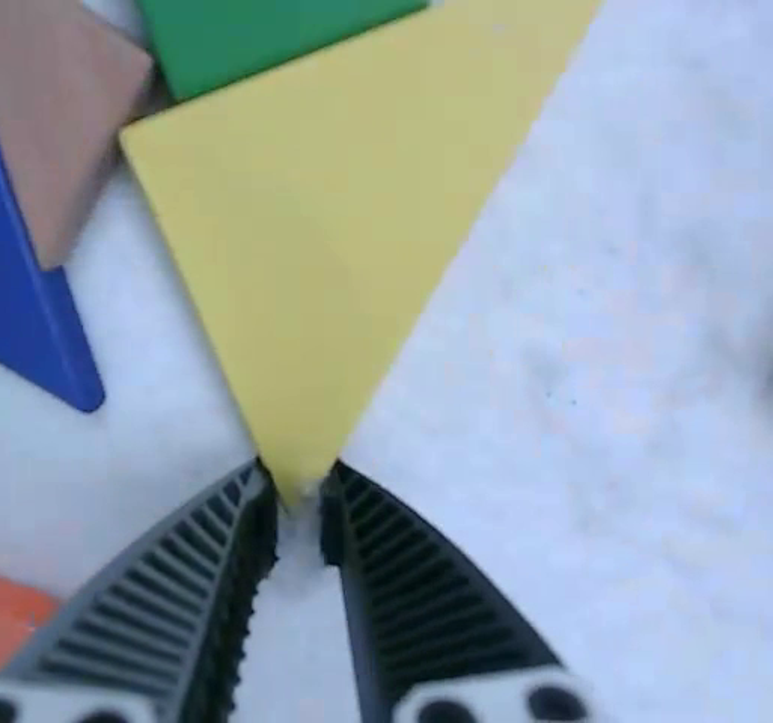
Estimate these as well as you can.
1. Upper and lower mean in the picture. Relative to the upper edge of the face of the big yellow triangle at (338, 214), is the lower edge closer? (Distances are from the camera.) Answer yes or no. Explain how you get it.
Normal (right, down, forward): (0.12, 0.40, -0.91)
Result: no
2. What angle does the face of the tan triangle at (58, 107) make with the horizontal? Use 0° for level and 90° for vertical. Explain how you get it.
Normal (right, down, forward): (0.00, 0.34, -0.94)
Up: (0.05, 0.35, -0.93)
Result: 3 deg
